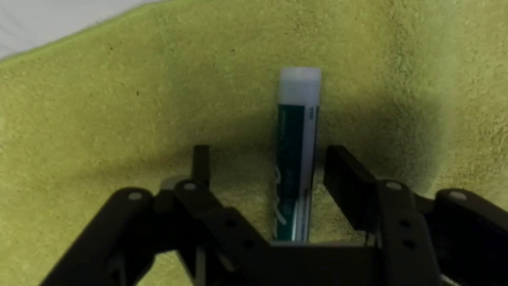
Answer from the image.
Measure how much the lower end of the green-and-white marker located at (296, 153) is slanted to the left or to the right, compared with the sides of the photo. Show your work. Ends: lower (292, 242); upper (299, 67)
Result: Left by 2°.
